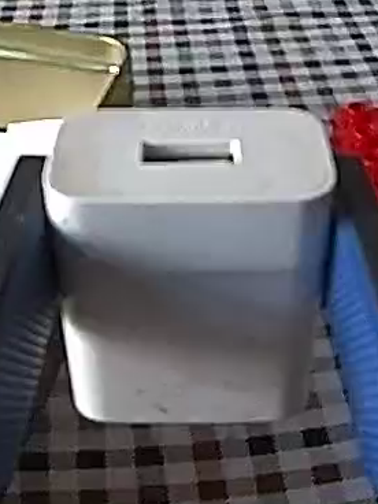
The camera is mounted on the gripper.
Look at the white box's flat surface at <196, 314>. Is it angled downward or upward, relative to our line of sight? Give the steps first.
Normal (right, down, forward): [-0.01, 0.69, -0.72]
Result: down
